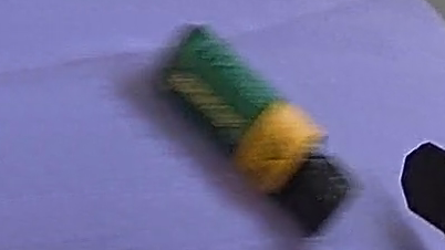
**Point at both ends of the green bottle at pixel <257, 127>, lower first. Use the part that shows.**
<333, 217> and <174, 42>

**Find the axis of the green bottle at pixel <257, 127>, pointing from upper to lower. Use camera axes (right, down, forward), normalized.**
[0.71, 0.70, -0.09]

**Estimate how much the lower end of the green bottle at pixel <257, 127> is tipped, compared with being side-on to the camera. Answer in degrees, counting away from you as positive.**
-3

